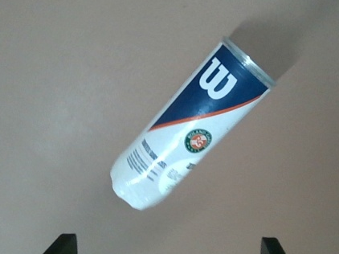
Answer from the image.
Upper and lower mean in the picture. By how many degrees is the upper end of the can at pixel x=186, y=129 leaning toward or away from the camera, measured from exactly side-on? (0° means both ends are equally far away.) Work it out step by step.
Ends: upper x=252, y=59; lower x=121, y=198
Axis, lower to upper (right, down, forward): [0.63, -0.70, -0.34]
Result: toward by 20°
